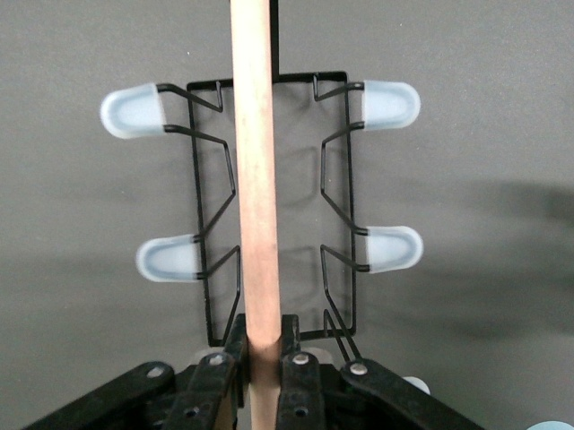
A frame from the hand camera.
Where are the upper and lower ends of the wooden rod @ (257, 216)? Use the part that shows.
(246, 0) and (269, 429)
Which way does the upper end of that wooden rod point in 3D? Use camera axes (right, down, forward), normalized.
[-0.04, -0.98, -0.18]
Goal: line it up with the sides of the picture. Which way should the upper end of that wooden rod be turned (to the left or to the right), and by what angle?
Turn it right by 3 deg.
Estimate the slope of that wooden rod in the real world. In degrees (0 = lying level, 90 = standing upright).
3 deg.
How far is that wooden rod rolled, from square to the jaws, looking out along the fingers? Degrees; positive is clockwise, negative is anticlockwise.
-1
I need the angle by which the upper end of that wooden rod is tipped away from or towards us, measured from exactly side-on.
Towards by 14 deg.
